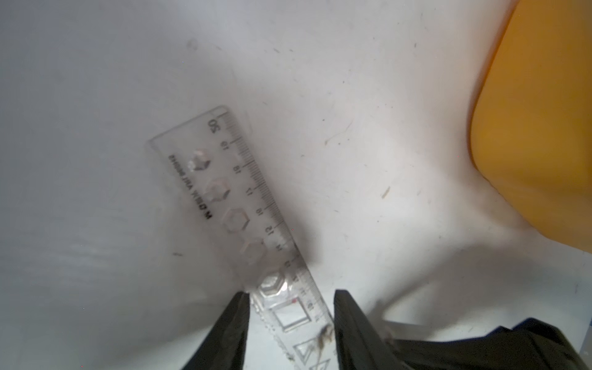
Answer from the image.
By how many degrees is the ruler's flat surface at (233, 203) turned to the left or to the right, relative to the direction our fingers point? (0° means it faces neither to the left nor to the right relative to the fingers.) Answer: 24 degrees right
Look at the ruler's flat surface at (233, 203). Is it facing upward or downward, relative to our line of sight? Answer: down
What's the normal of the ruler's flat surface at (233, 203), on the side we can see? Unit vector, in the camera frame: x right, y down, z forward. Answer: x=0.41, y=0.20, z=-0.89
